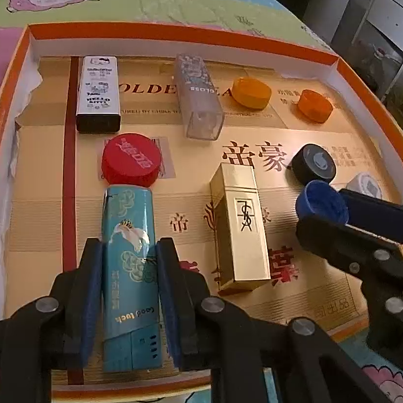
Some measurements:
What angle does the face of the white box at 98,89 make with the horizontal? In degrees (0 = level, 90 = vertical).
5°
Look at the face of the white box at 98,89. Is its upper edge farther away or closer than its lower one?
farther away
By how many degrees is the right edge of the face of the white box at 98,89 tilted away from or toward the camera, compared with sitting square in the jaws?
away by 4°
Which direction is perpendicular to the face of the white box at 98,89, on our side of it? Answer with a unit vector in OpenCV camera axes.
[0.25, -0.61, -0.75]
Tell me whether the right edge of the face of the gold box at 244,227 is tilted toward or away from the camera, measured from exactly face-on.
away
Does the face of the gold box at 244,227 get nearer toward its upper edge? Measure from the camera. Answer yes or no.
no
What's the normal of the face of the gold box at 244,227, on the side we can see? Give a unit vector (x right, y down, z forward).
[0.27, -0.46, -0.84]
